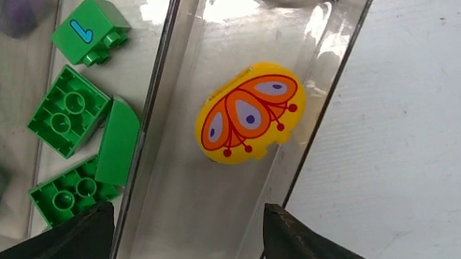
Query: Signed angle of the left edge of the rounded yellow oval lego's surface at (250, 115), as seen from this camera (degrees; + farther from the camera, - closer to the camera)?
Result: -2
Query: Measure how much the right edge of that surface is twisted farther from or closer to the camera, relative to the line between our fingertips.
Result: closer to the camera by 4 degrees
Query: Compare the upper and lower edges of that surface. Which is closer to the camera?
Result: the upper edge
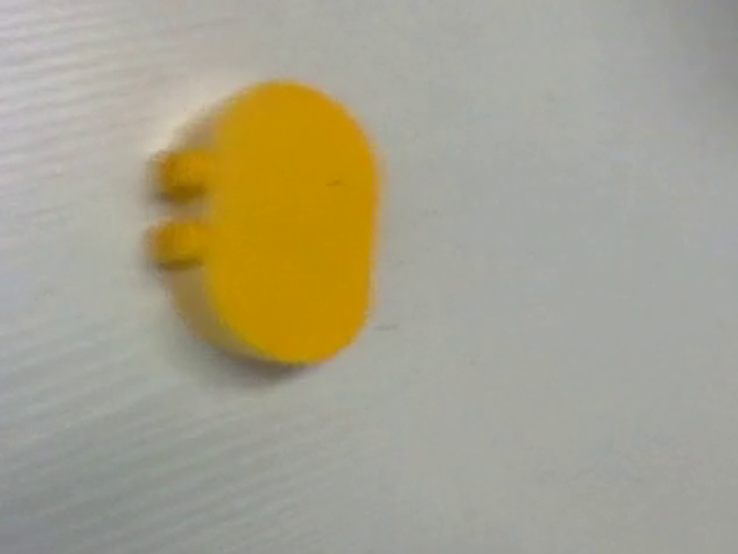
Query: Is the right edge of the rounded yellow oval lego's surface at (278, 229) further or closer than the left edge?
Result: further
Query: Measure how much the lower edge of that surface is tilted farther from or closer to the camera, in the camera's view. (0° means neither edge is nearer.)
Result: closer to the camera by 5 degrees
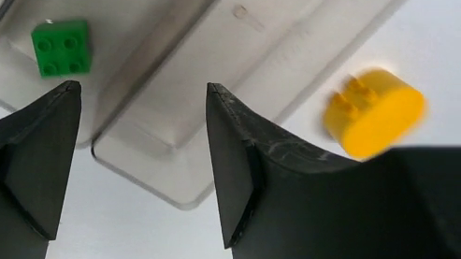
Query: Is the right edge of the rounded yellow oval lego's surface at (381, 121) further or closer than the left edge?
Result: further
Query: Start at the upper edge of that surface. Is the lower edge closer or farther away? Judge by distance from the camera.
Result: farther away
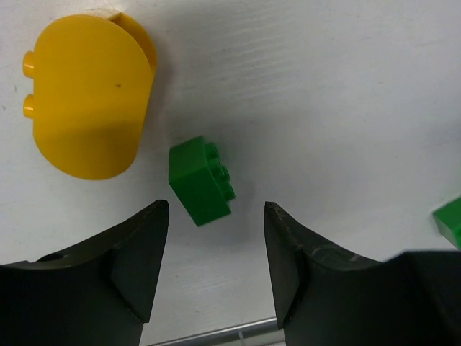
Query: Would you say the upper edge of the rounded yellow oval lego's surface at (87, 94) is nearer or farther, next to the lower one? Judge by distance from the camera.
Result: nearer
